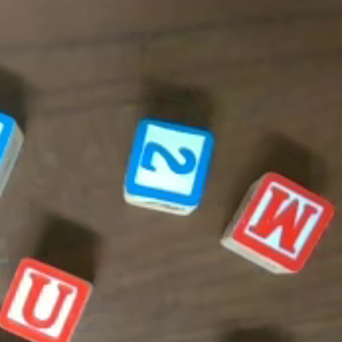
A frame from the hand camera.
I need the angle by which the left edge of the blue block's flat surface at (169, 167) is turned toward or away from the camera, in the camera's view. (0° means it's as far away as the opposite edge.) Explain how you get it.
Normal (right, down, forward): [0.06, -0.17, -0.98]
Result: Toward by 3 deg.
